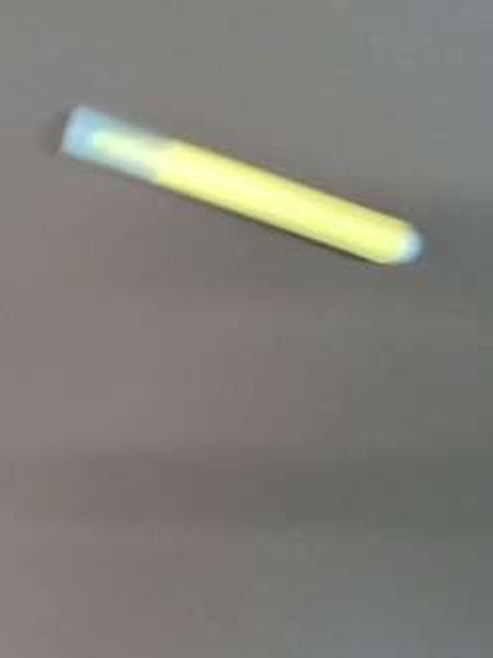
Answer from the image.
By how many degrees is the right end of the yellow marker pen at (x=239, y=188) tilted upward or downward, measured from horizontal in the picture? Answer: 20 degrees downward.
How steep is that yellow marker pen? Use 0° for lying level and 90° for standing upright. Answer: 0 degrees.
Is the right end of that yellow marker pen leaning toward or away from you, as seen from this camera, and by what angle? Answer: 14 degrees away from me.
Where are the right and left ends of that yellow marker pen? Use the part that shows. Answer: (x=419, y=254) and (x=66, y=125)
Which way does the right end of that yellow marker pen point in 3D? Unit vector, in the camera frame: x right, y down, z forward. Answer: [0.89, 0.33, 0.30]
